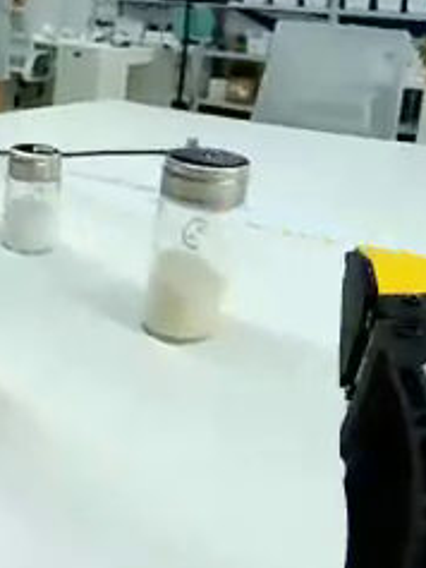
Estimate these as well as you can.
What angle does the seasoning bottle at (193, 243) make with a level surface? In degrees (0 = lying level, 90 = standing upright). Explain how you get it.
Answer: Ends: upper (204, 143); lower (178, 342)
Axis, lower to upper (right, down, forward): [0.11, -0.85, -0.52]
Up: [0.15, -0.87, -0.48]
Result: 87°.
